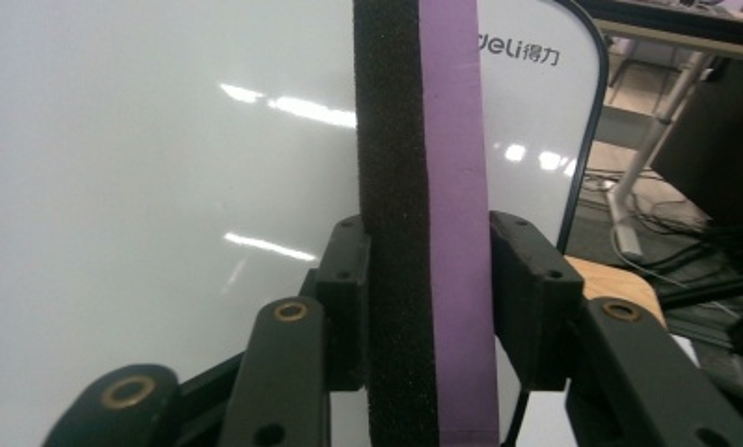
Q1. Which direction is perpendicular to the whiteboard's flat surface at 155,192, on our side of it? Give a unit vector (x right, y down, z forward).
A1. x=-0.15, y=-0.06, z=-0.99

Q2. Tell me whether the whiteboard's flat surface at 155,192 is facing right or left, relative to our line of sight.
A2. Left.

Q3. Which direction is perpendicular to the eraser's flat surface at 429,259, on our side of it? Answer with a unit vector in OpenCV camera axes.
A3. x=-0.11, y=0.01, z=-0.99

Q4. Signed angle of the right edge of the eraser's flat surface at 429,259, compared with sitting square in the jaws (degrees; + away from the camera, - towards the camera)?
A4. -4

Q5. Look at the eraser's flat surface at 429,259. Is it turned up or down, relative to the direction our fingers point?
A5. Up.

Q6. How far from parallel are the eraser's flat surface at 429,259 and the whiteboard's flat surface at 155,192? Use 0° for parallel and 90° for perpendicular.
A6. 4 degrees.

